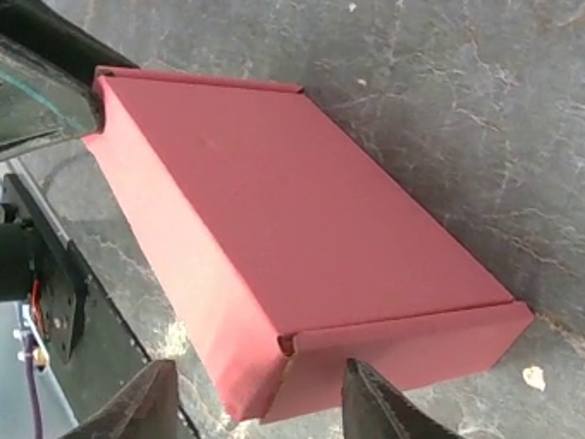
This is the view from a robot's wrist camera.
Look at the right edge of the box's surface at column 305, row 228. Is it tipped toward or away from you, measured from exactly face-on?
Away from me.
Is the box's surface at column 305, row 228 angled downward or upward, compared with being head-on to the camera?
Upward.
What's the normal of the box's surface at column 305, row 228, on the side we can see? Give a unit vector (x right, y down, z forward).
x=0.33, y=-0.80, z=-0.50
